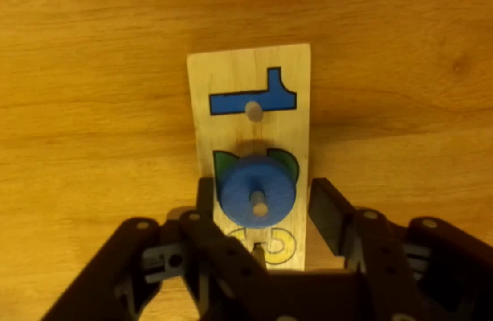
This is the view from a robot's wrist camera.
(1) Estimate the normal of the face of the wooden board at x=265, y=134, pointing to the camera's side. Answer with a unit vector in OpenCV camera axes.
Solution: [0.08, 0.36, -0.93]
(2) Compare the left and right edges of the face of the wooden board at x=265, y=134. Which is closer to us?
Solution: The left edge.
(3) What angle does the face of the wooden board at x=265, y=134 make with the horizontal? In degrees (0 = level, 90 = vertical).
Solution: 2°.
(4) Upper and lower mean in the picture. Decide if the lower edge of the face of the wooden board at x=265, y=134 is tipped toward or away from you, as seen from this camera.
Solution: Away from me.
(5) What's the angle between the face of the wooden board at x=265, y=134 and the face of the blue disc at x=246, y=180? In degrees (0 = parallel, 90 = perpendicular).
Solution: 3°.
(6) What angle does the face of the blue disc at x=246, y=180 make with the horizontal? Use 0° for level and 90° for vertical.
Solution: 3°.
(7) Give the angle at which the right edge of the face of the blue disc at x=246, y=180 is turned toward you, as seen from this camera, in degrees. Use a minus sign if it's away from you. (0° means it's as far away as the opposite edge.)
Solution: -2
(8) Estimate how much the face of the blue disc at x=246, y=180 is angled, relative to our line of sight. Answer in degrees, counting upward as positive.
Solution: -25
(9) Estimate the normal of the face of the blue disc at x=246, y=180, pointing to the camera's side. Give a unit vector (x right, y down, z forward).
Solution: [0.03, 0.36, -0.93]
